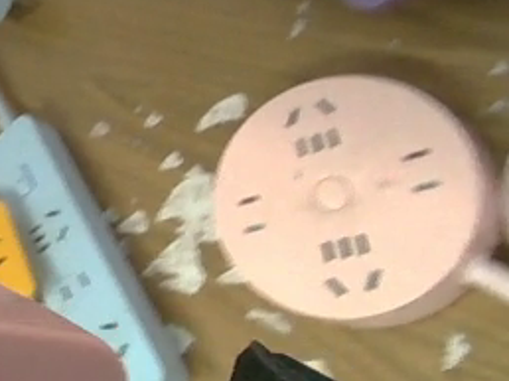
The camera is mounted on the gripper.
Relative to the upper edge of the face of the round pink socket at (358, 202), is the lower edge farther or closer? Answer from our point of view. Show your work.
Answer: Normal (right, down, forward): (-0.42, -0.19, -0.89)
Result: Closer.
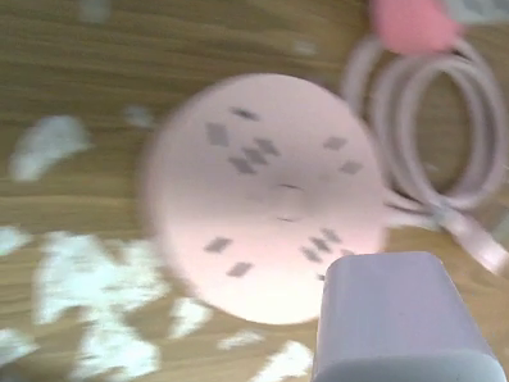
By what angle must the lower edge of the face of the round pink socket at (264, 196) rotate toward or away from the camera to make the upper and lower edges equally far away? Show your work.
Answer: Normal (right, down, forward): (0.38, -0.02, -0.92)
Result: Turn it 1 degree away from the camera.
